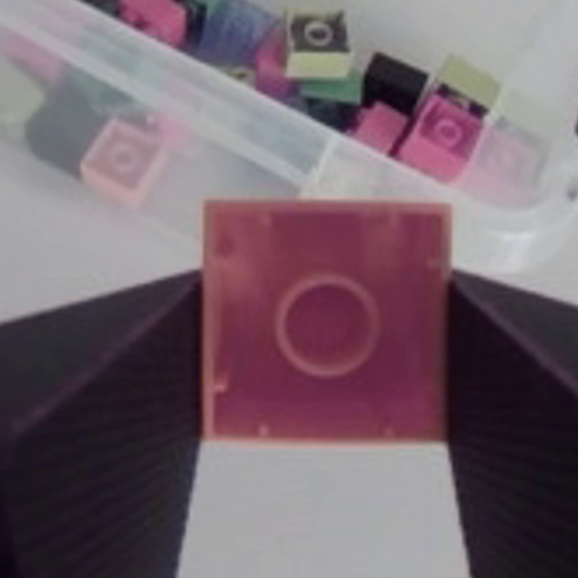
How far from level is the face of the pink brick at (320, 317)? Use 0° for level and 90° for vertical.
29°
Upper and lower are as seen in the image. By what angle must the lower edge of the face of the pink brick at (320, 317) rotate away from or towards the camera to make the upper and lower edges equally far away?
Turn it 8° towards the camera
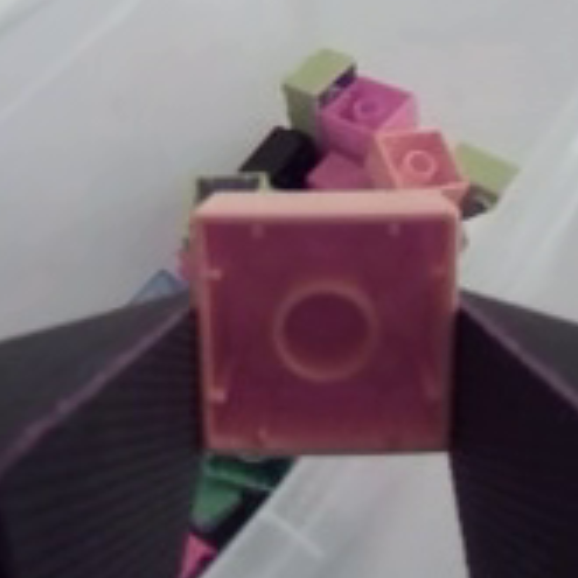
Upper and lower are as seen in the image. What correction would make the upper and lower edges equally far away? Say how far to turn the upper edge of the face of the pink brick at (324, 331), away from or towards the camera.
Turn it 16° away from the camera
